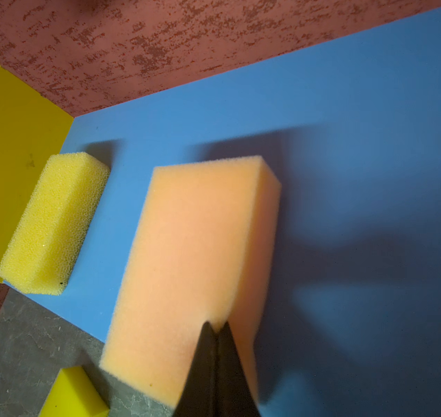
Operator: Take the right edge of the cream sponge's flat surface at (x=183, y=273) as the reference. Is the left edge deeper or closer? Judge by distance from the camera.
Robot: deeper
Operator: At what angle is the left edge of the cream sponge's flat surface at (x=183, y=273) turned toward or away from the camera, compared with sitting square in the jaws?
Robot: 32° away from the camera
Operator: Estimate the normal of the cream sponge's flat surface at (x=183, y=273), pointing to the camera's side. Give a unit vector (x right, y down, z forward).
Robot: (-0.48, -0.33, -0.81)
